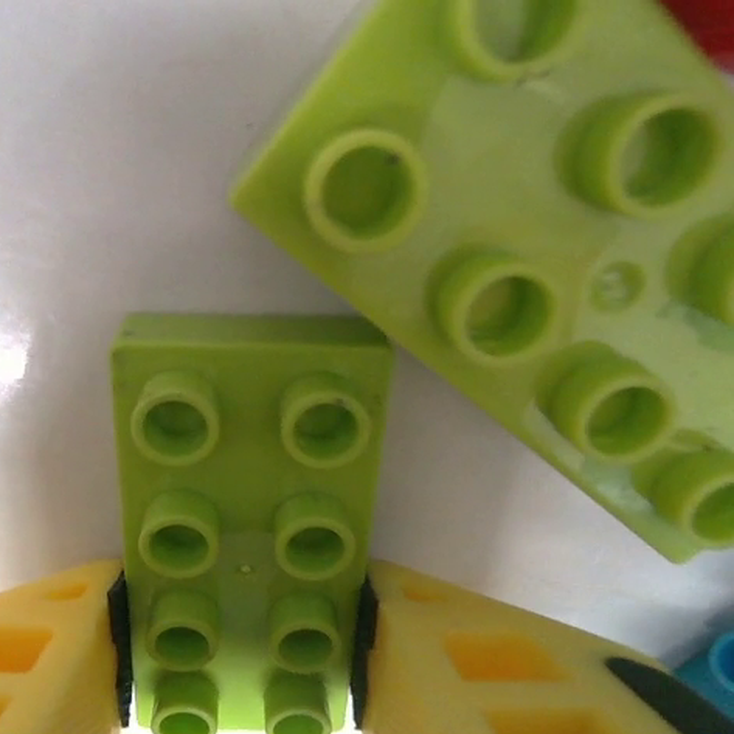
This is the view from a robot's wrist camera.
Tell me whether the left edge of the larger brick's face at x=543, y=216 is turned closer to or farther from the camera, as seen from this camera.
Closer.
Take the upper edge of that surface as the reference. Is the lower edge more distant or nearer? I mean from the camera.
More distant.
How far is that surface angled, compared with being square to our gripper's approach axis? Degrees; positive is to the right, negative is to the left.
0
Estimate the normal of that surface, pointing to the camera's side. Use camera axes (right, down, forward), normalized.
(0.19, 0.41, -0.89)
